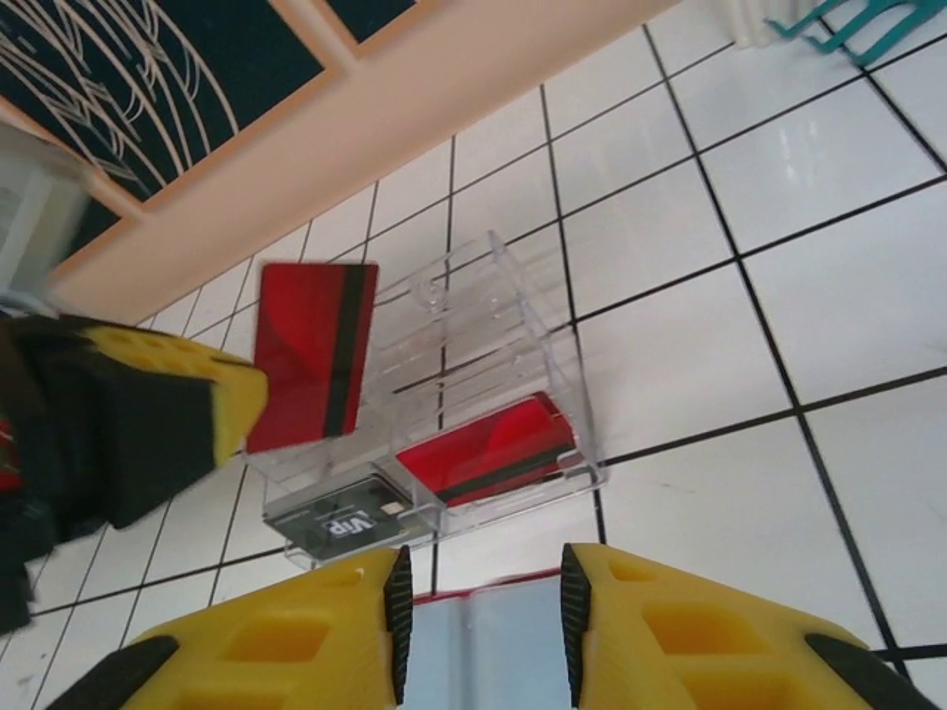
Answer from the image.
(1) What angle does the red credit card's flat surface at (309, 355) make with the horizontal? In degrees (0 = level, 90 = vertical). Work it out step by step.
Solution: Normal (right, down, forward): (0.59, 0.36, -0.73)
Up: (-0.54, -0.52, -0.66)
Result: 89°.
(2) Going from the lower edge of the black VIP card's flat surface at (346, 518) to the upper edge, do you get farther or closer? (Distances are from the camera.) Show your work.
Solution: Normal (right, down, forward): (-0.06, 0.62, -0.78)
Result: Closer.
